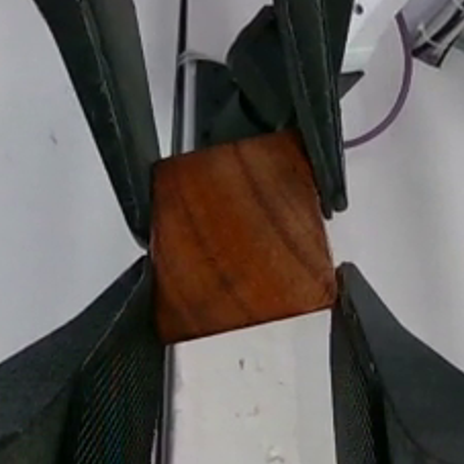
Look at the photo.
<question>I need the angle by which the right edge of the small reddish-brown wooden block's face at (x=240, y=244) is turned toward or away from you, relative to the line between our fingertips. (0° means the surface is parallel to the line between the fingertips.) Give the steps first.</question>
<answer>Normal (right, down, forward): (-0.17, -0.64, -0.75)
Line between the fingertips: (1.00, 0.01, -0.06)
Result: Toward by 8 degrees</answer>
